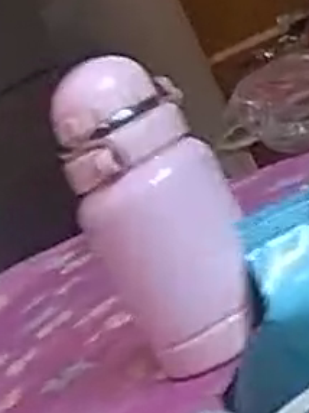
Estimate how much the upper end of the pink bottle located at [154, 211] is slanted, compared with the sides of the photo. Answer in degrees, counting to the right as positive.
-22
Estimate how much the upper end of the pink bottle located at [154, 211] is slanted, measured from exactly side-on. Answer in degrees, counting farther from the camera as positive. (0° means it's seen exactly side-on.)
-3
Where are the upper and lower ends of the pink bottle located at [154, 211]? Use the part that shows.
[95, 56] and [220, 366]
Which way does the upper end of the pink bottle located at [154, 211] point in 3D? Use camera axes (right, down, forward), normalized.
x=-0.41, y=-0.91, z=-0.04
